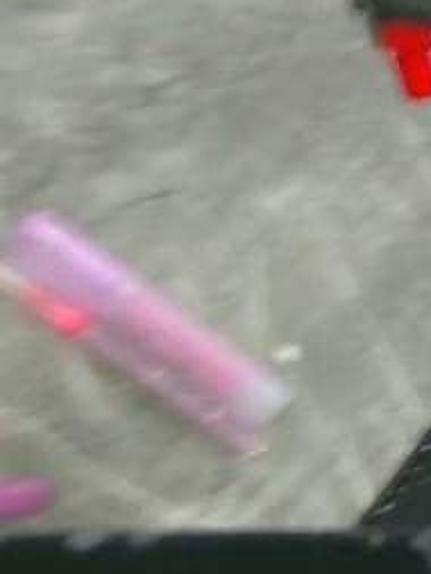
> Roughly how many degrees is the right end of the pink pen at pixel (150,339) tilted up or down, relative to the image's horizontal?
36° down
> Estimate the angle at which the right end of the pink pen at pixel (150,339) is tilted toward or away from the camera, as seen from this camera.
2° toward the camera
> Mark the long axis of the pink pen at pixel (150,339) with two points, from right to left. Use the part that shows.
(276,432) and (6,233)
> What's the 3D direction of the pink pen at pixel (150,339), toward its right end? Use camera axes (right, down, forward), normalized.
x=0.75, y=0.67, z=-0.03
